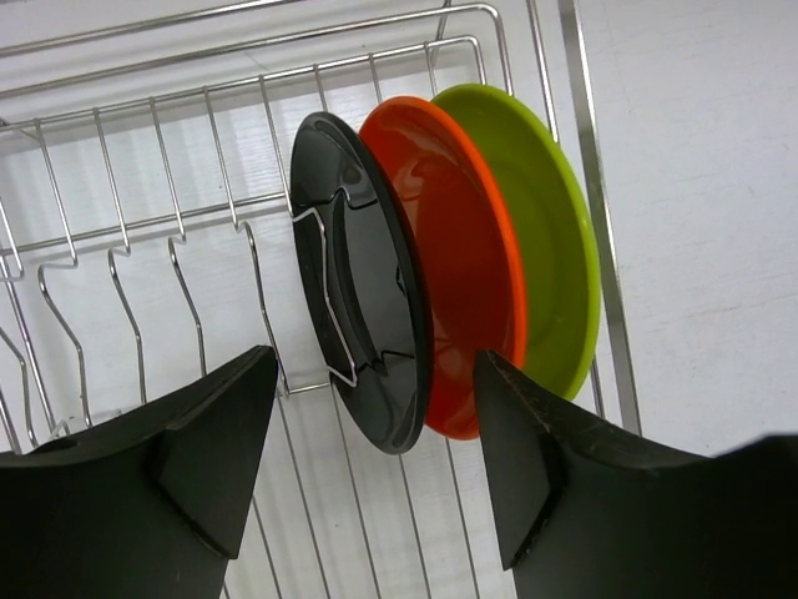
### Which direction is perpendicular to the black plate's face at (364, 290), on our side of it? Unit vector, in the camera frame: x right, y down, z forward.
(-0.90, 0.23, -0.38)

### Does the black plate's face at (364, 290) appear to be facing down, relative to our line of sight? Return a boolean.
True

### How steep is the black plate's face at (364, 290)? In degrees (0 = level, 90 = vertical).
71 degrees

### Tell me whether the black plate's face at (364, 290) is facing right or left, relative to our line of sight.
Left

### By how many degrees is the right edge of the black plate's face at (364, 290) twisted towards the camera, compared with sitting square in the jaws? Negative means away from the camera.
64

